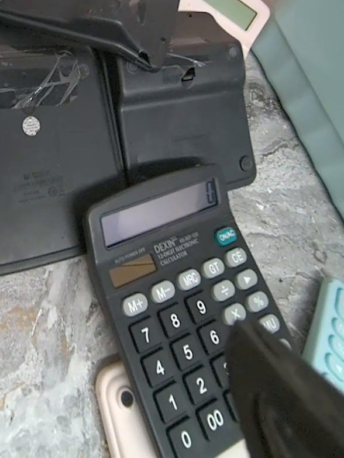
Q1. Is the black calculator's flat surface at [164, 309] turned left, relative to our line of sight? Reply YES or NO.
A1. NO

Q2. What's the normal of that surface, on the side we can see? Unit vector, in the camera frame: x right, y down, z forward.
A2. (0.51, -0.24, -0.83)

